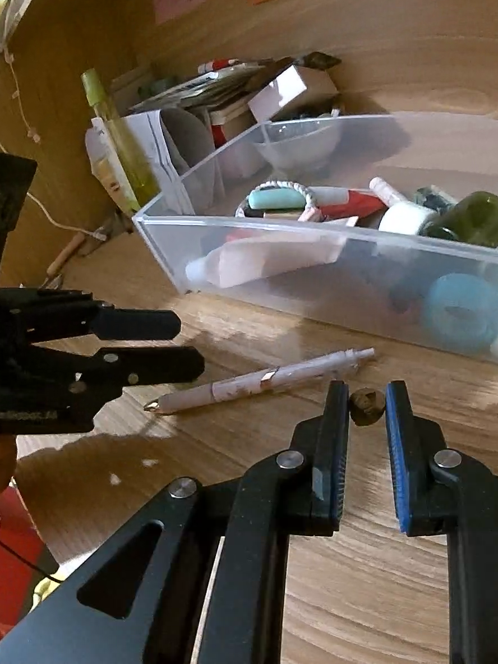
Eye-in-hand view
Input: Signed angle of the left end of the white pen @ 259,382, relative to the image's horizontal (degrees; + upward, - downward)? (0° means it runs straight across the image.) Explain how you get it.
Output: Ends: left 144,409; right 374,351
Result: -14
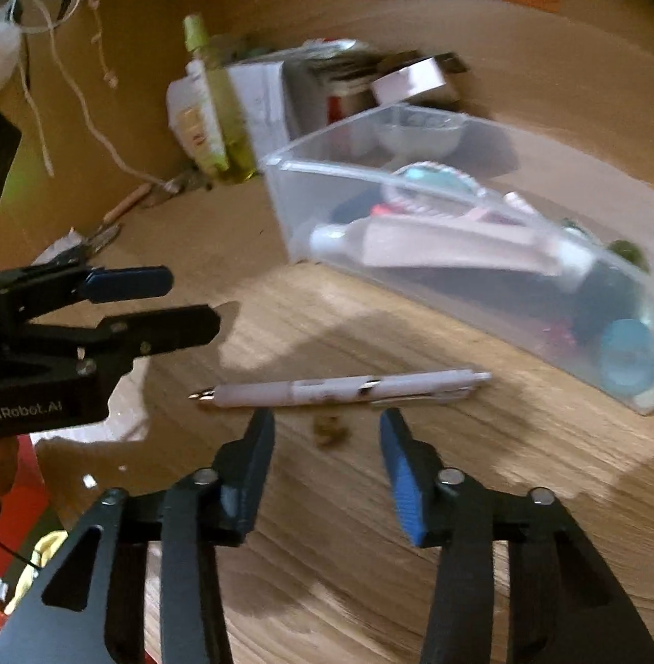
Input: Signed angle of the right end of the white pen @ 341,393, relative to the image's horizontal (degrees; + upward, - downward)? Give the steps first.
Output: Ends: right 492,381; left 189,395
Result: 3
